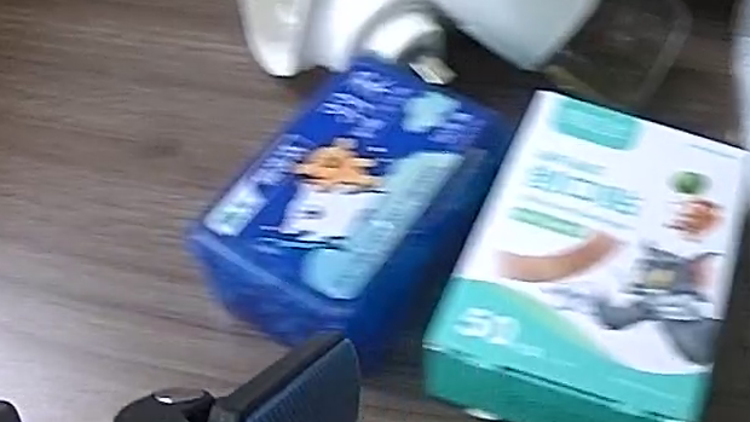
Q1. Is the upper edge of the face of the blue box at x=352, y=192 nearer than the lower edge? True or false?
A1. false

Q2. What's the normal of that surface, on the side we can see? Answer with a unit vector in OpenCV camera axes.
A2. x=-0.03, y=-0.61, z=-0.79

